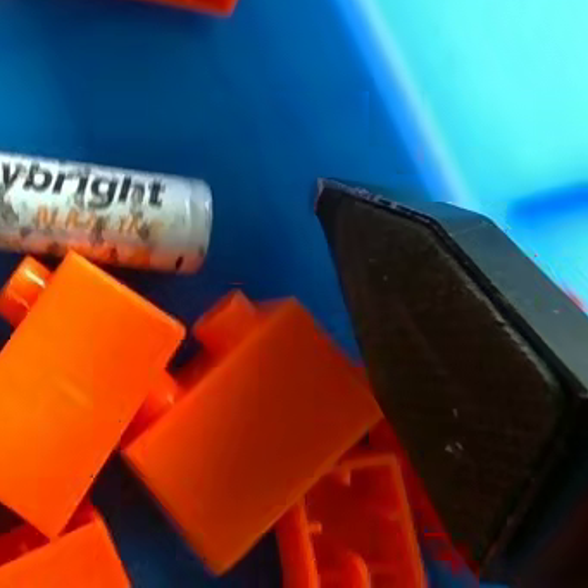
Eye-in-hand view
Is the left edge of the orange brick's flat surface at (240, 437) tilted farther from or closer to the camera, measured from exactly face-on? closer to the camera
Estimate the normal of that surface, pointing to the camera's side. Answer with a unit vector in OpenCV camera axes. [0.36, -0.09, -0.93]
